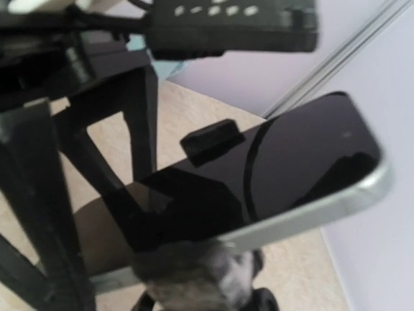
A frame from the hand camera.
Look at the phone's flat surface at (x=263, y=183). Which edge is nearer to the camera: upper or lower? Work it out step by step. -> Normal (right, down, forward): [-0.48, -0.79, -0.38]
Result: lower
